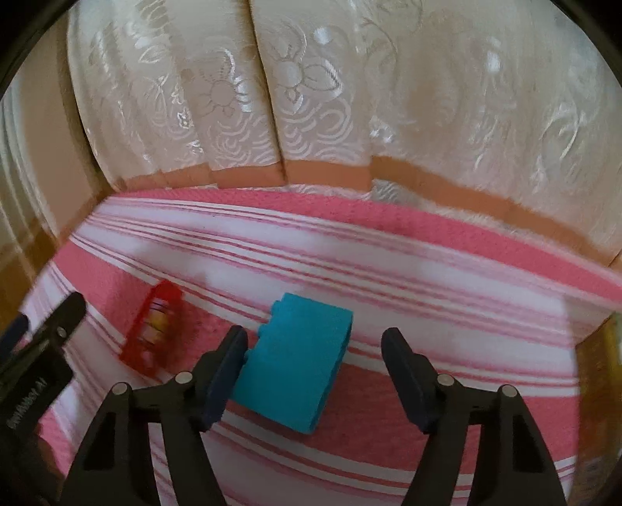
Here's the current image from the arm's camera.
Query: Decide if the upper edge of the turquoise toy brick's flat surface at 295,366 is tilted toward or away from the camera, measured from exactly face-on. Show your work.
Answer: Normal (right, down, forward): (-0.02, -0.69, -0.72)
Result: Away
